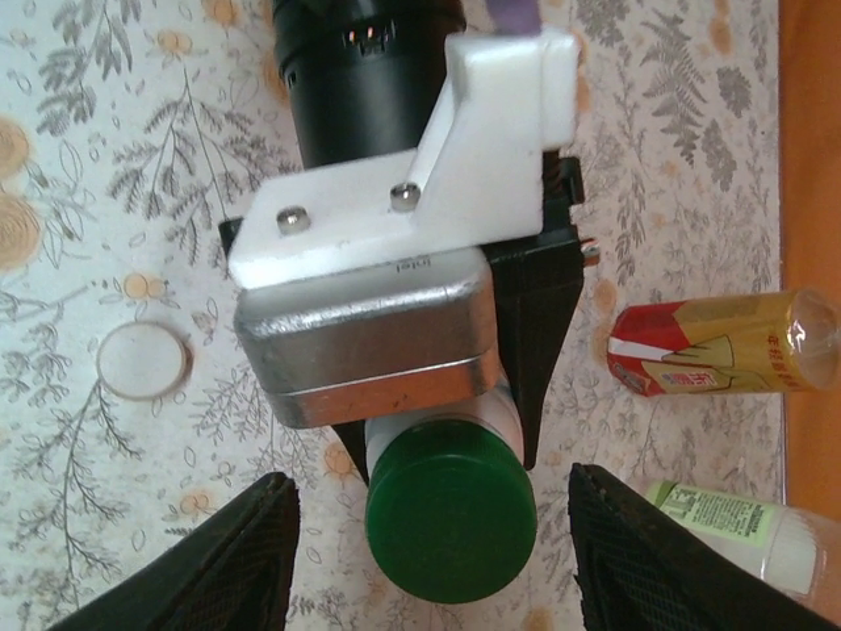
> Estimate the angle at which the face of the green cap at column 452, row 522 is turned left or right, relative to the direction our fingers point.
0 deg
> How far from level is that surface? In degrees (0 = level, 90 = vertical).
33 deg
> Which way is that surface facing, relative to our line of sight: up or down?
down
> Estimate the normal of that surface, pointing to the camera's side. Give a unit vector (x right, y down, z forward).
x=-0.02, y=0.18, z=-0.98
